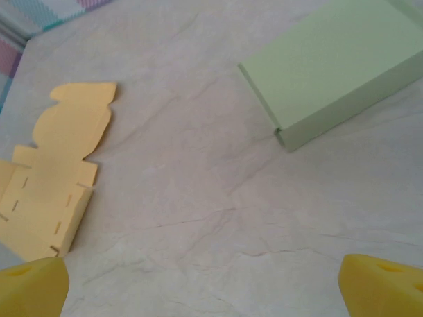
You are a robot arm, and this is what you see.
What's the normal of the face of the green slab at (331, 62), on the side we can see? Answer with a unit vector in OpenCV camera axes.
[-0.44, -0.33, -0.83]
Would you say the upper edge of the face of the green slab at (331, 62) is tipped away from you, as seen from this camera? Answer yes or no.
yes
